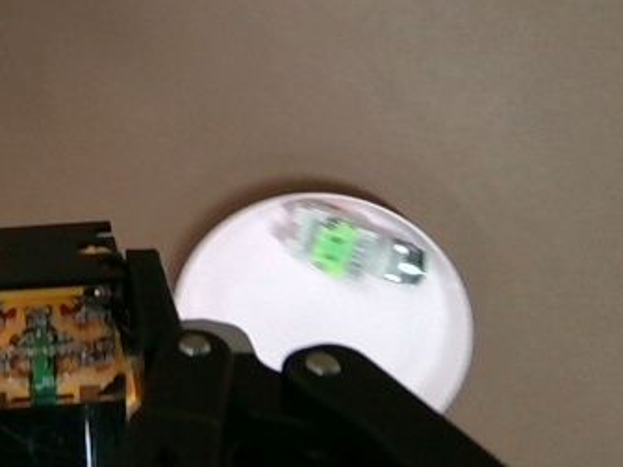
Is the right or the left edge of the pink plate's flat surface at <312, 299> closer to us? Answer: Left.
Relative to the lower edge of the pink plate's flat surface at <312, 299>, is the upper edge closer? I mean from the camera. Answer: Yes.
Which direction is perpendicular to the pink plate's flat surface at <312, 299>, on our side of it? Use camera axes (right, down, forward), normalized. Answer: [0.13, 0.40, -0.91]
